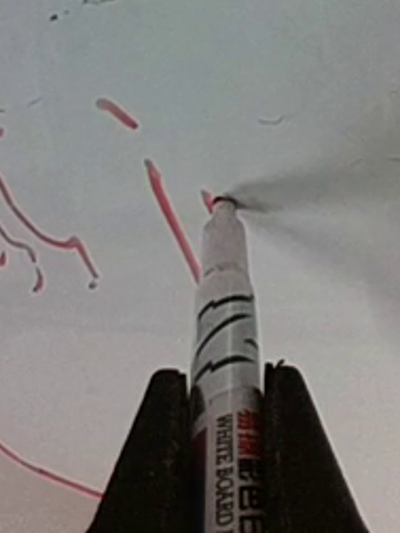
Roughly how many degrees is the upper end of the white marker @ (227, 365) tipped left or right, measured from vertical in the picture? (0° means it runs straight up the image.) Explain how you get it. Ends: upper (226, 197); lower (228, 532)
Result: 0 degrees.
